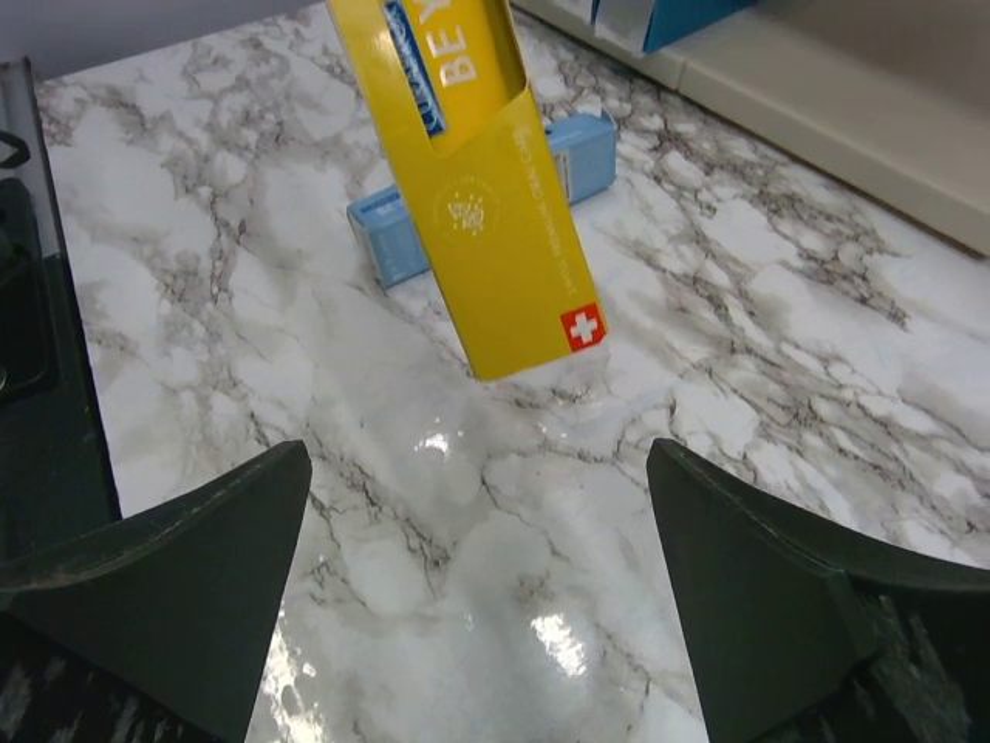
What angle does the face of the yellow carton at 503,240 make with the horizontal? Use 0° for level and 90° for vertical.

51°

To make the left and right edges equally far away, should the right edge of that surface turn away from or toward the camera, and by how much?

turn it away from the camera by 3°

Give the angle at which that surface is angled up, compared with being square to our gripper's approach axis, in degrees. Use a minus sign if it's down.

34

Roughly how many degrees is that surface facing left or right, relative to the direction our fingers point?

left by 5°

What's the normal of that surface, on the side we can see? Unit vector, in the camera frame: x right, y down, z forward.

(-0.07, 0.26, -0.96)

